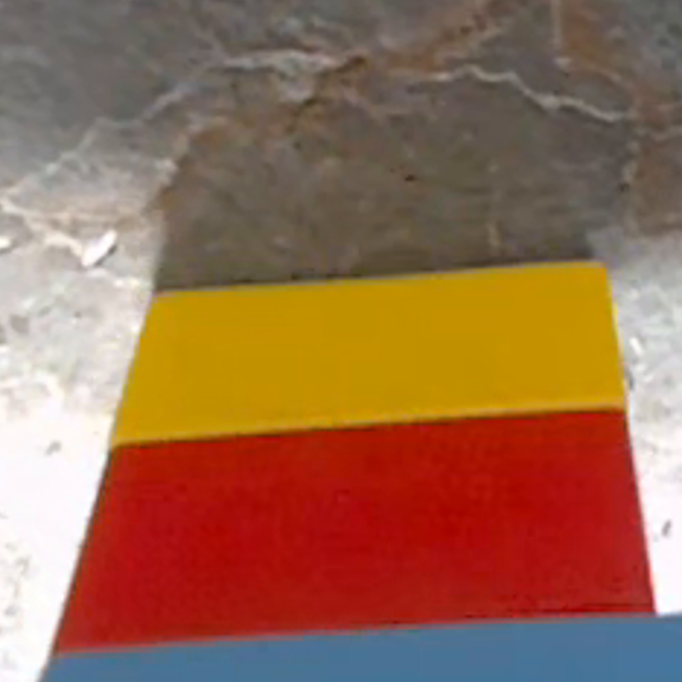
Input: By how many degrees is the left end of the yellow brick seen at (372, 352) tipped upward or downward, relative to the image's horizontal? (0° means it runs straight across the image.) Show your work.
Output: Ends: left (113, 378); right (619, 328)
Result: 6° down
